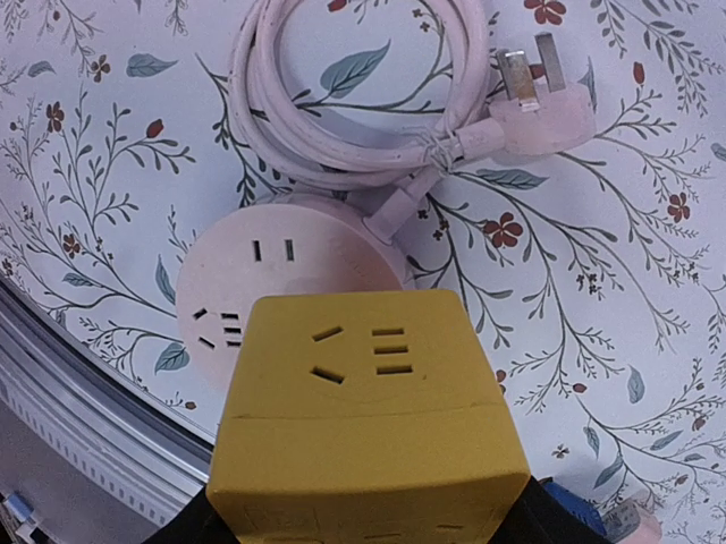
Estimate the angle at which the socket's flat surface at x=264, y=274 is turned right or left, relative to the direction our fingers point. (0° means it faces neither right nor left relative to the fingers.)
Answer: 8 deg left
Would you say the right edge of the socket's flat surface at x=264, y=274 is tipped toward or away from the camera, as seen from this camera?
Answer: toward the camera
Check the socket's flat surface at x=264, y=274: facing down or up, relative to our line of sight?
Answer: down
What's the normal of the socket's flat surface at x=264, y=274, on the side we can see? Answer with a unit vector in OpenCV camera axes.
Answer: x=-0.14, y=0.31, z=-0.94
